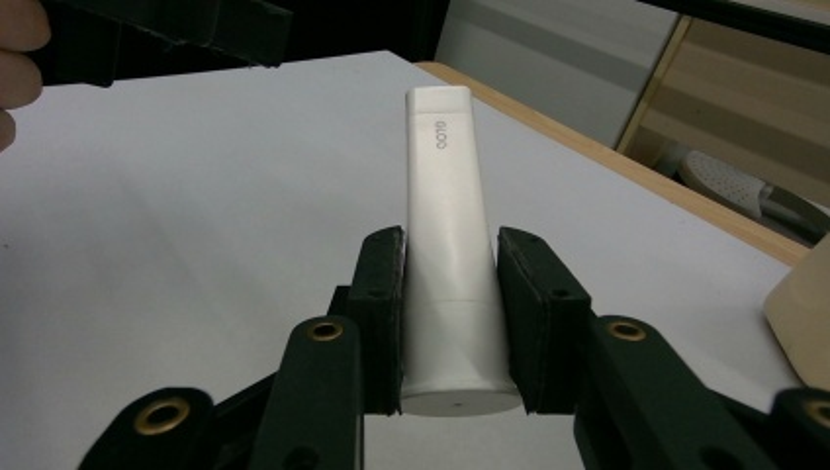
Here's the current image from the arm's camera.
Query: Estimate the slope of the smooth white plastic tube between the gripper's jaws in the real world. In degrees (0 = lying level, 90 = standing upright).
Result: 17°
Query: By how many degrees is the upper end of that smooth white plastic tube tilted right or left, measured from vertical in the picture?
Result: 5° left
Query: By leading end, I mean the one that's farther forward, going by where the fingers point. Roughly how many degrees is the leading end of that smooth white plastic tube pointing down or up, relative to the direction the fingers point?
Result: 39° up
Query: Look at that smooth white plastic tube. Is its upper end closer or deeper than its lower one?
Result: deeper
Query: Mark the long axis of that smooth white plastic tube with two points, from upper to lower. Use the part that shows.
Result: (435, 86) and (461, 415)
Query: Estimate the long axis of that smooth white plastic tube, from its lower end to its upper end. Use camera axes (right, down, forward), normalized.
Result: [-0.02, -0.83, 0.55]
